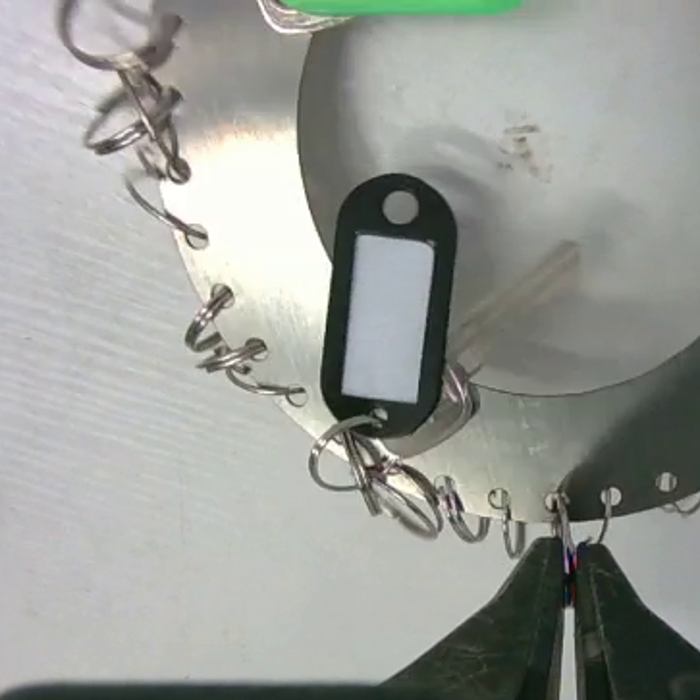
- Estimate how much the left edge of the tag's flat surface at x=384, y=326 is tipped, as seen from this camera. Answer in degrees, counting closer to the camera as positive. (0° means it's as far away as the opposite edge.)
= -12
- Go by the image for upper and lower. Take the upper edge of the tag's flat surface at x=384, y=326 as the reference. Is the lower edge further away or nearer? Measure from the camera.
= further away
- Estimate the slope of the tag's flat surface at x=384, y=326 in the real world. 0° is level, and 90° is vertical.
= 18 deg
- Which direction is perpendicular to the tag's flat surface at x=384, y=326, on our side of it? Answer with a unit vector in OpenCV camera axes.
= (-0.24, 0.18, -0.95)
